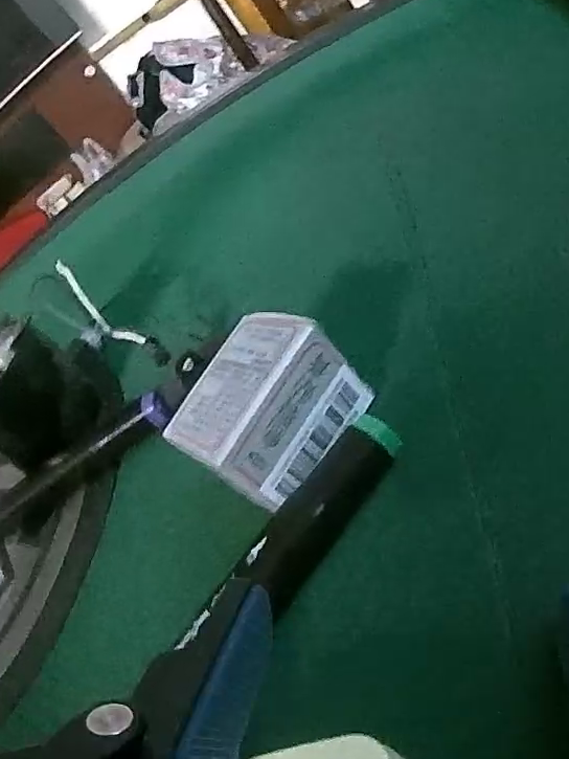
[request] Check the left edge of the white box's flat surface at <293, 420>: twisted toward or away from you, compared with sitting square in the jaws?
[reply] toward
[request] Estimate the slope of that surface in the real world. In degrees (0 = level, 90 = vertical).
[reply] 86 degrees
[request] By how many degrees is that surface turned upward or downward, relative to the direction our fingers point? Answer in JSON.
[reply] {"direction": "down", "degrees": 5}
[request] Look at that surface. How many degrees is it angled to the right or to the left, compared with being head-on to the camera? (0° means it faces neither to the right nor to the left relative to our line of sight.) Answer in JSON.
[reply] {"direction": "right", "degrees": 33}
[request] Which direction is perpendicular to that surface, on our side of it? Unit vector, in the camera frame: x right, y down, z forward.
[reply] (0.51, 0.19, -0.84)
